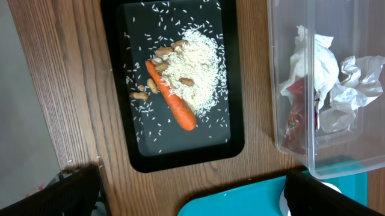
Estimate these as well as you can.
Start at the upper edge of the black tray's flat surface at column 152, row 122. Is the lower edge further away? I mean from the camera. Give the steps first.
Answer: Normal (right, down, forward): [0.16, 0.18, -0.97]
Result: yes
